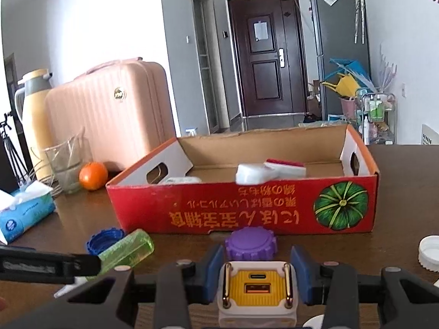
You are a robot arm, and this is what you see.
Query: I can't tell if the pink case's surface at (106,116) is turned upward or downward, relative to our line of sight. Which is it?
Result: downward
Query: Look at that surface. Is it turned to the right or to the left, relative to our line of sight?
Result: to the left
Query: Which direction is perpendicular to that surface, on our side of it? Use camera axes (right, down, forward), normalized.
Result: (-0.26, 0.37, -0.89)
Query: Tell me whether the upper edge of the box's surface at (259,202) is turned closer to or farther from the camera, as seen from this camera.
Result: closer to the camera
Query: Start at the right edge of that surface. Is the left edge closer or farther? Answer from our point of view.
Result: farther
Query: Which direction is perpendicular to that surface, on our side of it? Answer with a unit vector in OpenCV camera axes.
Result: (-0.27, 0.40, -0.87)
